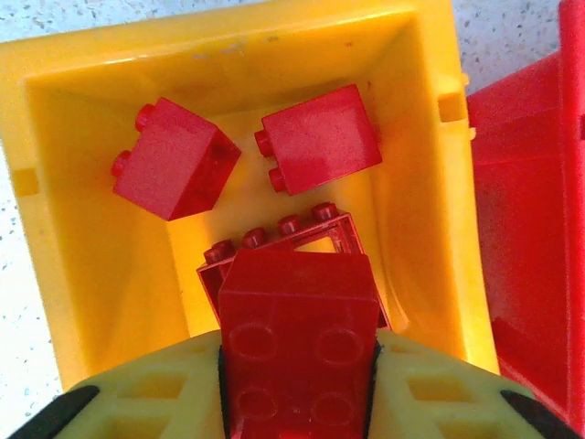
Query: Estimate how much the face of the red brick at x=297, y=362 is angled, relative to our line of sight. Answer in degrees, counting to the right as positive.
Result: -3
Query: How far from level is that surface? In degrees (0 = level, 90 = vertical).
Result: 14 deg
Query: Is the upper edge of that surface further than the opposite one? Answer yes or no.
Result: no
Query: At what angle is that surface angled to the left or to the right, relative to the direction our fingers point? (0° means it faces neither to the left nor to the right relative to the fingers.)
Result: to the left by 2 deg
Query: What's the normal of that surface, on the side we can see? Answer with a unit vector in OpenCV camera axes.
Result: (-0.05, 0.33, -0.94)
